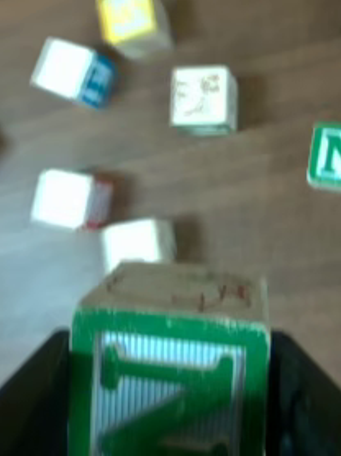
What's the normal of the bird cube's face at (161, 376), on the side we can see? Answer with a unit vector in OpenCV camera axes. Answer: [-0.13, 0.19, -0.97]
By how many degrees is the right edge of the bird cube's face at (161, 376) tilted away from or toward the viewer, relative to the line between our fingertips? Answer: toward the viewer by 7 deg
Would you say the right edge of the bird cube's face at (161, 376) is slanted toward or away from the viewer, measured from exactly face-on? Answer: toward the viewer
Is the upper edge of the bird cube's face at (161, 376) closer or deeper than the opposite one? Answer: closer
